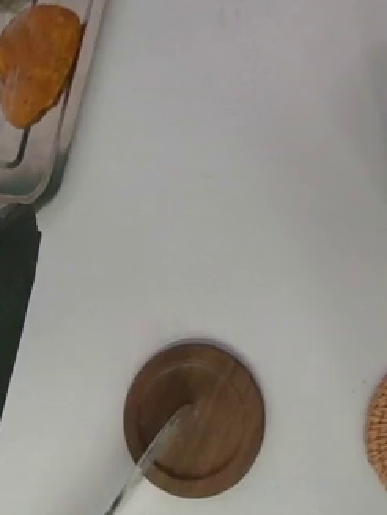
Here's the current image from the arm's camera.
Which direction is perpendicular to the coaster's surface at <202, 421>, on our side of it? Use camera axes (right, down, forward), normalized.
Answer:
(-0.25, -0.15, -0.96)
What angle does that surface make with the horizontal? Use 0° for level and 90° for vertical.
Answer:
1°
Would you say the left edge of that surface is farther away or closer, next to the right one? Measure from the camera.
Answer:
farther away
